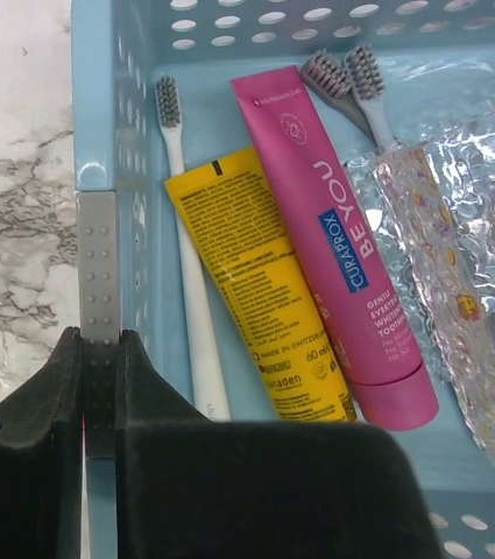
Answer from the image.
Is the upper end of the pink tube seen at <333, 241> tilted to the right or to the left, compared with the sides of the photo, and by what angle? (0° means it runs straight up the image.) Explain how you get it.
Ends: upper <260, 65>; lower <410, 428>
Result: Left by 22 degrees

